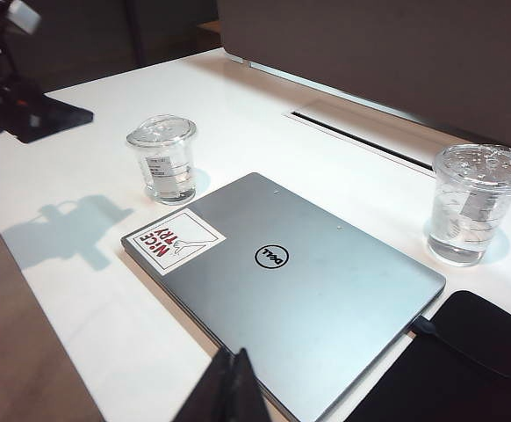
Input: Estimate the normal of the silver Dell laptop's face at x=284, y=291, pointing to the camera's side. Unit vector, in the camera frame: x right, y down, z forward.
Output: [-0.05, -0.79, -0.61]
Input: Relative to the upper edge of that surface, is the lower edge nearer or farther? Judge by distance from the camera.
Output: nearer
